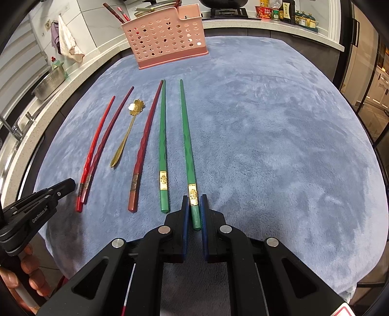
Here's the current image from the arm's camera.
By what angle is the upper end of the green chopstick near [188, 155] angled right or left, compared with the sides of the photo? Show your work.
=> Ends: upper [181, 79]; lower [197, 230]
Result: 6° left.
